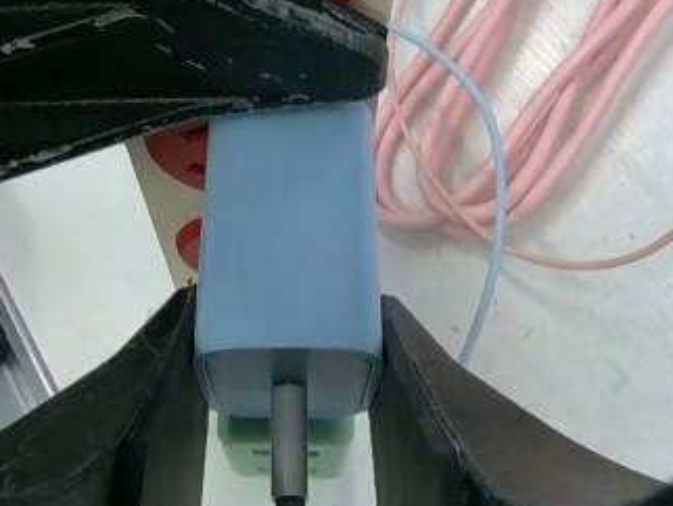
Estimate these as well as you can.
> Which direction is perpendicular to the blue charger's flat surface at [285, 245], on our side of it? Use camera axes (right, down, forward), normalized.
(0.00, -0.24, -0.97)
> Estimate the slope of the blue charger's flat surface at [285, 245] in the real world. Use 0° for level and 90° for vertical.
22 deg.
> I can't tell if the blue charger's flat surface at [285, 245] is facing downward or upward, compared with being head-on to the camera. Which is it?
Upward.
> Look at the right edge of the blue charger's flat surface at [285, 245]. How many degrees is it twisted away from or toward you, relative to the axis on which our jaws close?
Toward me by 2 deg.
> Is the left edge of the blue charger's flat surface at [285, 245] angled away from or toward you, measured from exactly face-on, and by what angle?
Away from me by 3 deg.
